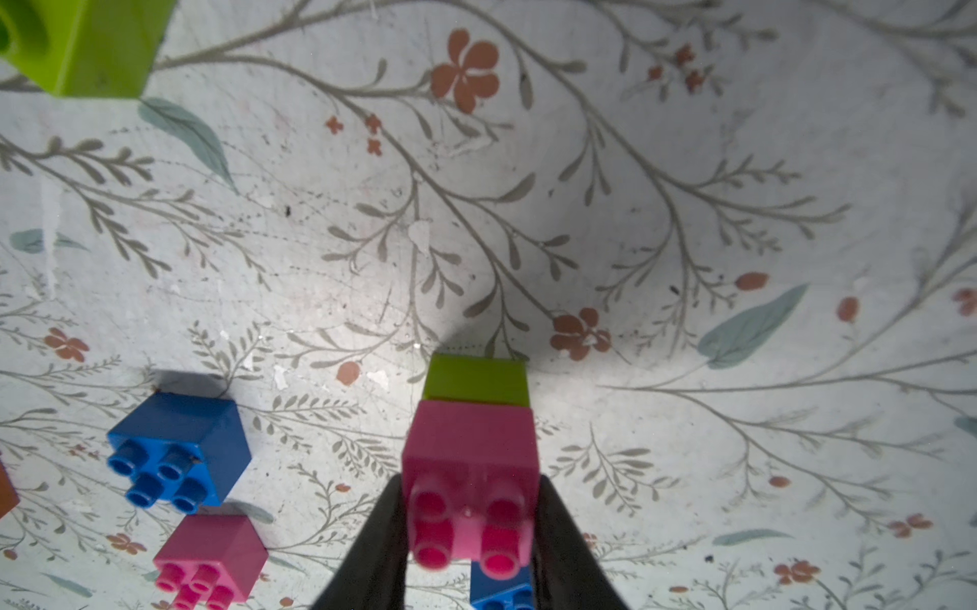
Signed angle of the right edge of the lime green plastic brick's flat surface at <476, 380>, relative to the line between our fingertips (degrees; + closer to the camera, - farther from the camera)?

-3

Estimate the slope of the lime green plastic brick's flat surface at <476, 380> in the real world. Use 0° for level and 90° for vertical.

86°.

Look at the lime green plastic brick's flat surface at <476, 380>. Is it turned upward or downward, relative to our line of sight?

Up.

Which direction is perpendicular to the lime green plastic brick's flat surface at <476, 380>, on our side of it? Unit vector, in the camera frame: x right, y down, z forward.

x=0.07, y=-0.91, z=-0.41

